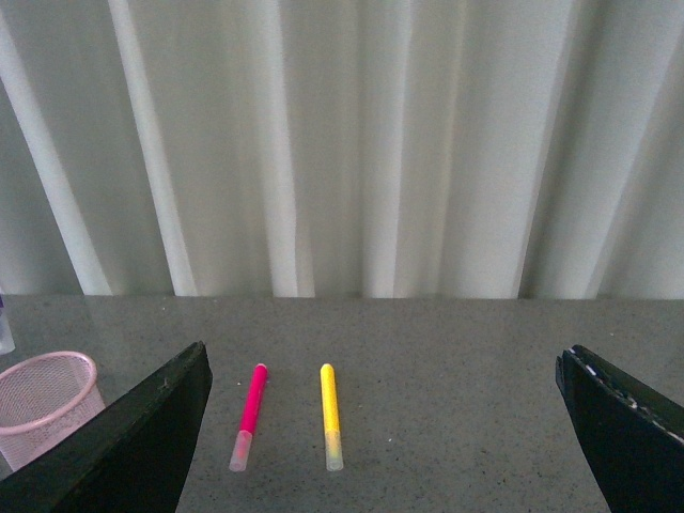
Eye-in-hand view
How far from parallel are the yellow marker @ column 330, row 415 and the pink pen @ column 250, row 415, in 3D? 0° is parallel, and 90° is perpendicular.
6°.

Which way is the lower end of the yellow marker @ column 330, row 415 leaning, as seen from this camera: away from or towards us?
Towards.

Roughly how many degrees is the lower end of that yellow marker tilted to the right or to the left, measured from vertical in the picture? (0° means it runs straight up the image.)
5° right.

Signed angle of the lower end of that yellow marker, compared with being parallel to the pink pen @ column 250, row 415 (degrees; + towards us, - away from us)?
-2

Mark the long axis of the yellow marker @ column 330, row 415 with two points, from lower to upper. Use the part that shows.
column 335, row 470 and column 326, row 363

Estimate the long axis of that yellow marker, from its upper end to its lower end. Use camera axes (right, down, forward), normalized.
(0.09, 0.50, -0.86)

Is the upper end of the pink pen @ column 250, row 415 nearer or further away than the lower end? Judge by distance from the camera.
Further away.

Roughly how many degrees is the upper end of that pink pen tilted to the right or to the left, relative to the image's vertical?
14° right.

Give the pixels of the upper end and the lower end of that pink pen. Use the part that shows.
column 262, row 364 and column 236, row 471

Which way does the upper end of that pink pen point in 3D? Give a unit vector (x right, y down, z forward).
(0.01, -0.48, 0.88)

